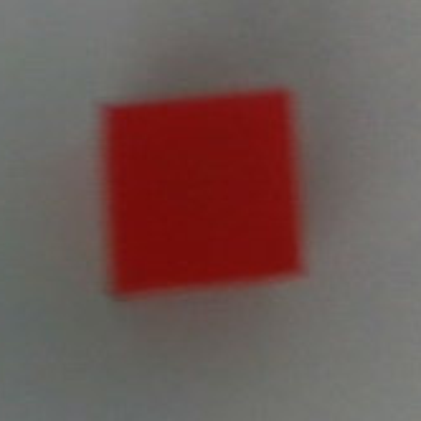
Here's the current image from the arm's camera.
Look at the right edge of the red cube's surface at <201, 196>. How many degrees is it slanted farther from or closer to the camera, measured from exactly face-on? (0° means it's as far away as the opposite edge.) farther by 5°
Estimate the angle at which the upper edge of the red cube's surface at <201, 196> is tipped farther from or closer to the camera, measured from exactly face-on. farther by 4°
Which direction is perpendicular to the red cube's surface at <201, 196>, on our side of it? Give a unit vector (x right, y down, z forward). (0.10, -0.05, -0.99)
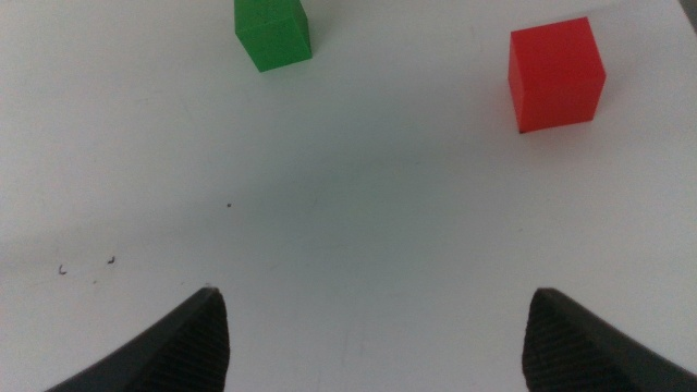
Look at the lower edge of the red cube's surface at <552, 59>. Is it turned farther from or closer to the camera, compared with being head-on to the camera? closer
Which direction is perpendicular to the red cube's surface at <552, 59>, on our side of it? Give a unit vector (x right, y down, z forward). (-0.25, -0.37, -0.89)
